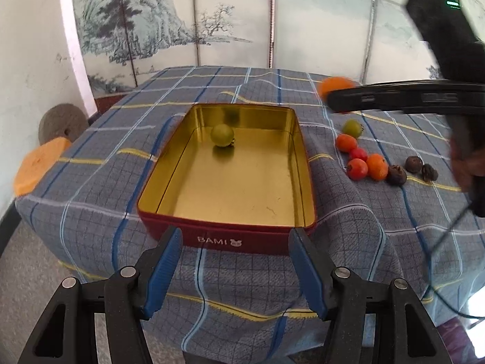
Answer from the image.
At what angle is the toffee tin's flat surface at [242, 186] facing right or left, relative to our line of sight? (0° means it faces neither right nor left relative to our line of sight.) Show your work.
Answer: Normal (right, down, forward): [0.01, -0.70, -0.71]
Result: right by 1°
